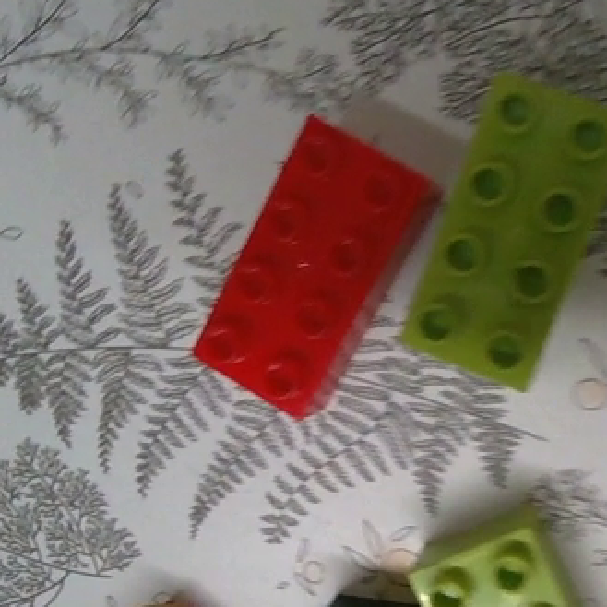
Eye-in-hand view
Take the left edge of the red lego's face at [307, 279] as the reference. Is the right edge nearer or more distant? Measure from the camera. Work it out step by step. Normal (right, down, forward): x=-0.33, y=0.04, z=-0.94
Result: Nearer.
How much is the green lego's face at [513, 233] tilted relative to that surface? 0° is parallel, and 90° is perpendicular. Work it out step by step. Normal (right, down, forward): x=-0.36, y=0.02, z=-0.93
Other normal: x=-0.33, y=0.04, z=-0.94
Result: 2°.
